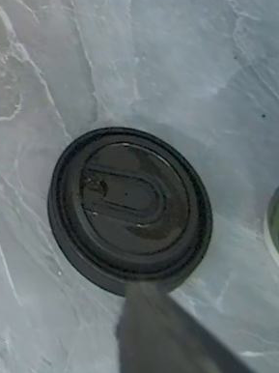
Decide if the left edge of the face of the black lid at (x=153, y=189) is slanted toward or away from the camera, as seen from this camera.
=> toward
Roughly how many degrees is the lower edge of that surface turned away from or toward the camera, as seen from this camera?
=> 18° toward
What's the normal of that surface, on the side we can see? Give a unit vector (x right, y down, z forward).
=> (0.19, -0.31, -0.93)
